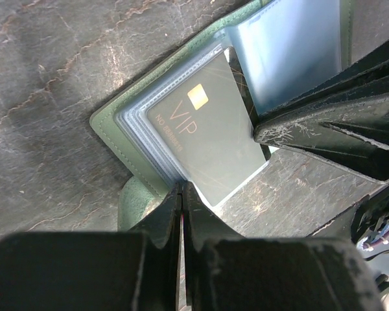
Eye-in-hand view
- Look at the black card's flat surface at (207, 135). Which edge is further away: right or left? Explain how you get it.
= Normal (right, down, forward): x=0.52, y=0.40, z=-0.76
Result: The right edge
